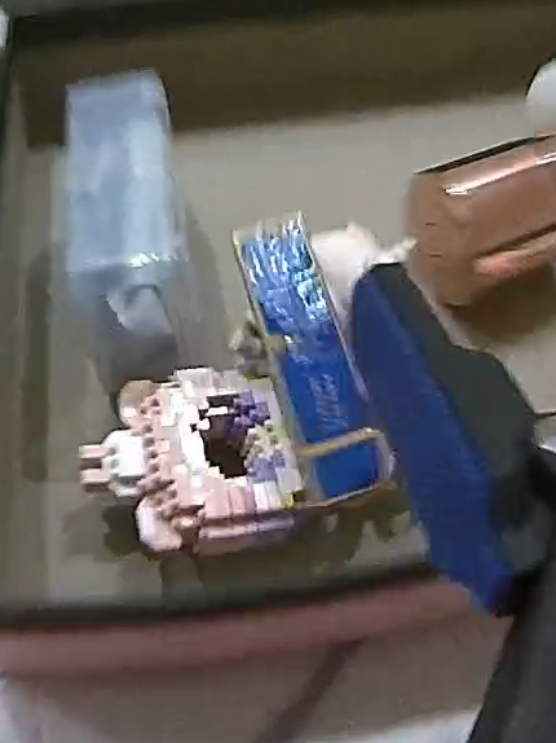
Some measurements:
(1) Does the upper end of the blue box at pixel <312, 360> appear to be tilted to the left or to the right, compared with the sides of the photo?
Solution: Left
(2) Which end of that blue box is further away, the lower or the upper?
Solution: Upper
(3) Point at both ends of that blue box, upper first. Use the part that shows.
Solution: <270, 222> and <350, 498>
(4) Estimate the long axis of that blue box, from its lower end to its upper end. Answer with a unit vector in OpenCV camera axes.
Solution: x=-0.25, y=-0.90, z=0.36
